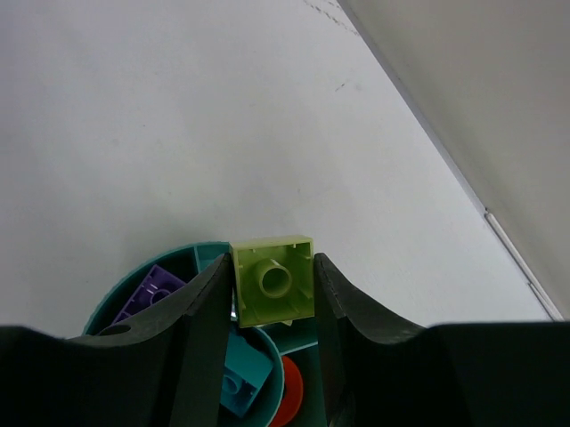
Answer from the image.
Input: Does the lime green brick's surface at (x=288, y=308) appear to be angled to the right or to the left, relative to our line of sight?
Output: Right.
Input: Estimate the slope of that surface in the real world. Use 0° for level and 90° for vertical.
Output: 18°.
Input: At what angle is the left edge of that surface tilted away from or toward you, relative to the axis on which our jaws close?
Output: 8° toward.
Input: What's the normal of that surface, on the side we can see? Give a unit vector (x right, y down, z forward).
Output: (0.14, 0.02, -0.99)
